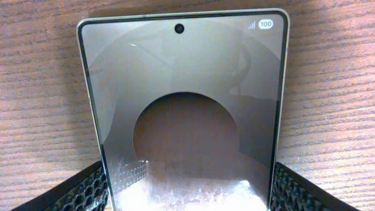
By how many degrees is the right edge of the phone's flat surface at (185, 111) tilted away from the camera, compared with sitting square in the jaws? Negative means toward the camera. 0
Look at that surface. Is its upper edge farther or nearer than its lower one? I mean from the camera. Nearer
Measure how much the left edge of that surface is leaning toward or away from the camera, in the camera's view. 1° away from the camera
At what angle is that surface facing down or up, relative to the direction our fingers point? 7° up
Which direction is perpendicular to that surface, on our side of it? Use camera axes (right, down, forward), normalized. x=-0.01, y=0.32, z=-0.95
